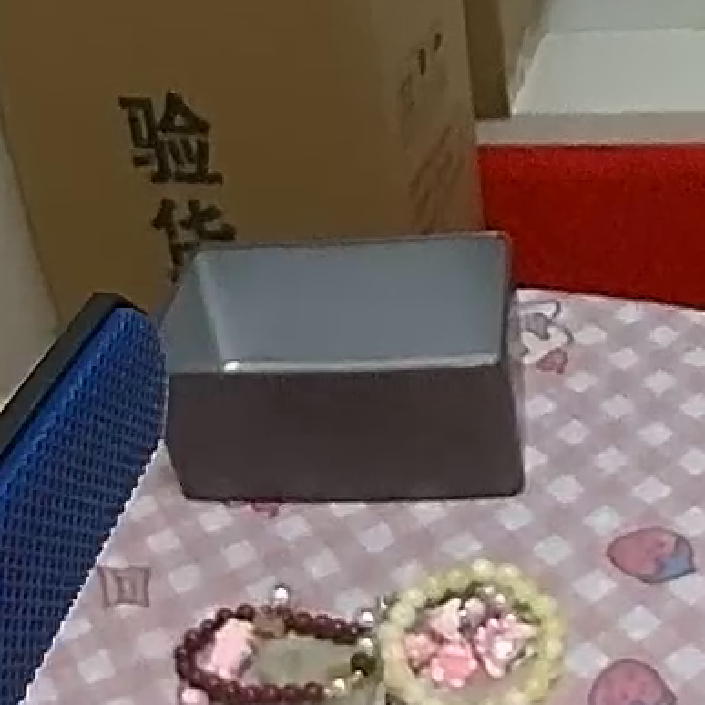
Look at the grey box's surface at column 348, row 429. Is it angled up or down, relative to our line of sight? Down
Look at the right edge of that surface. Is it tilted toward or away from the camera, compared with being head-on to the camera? Toward
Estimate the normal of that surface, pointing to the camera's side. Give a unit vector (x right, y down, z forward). (-0.14, 0.60, -0.79)
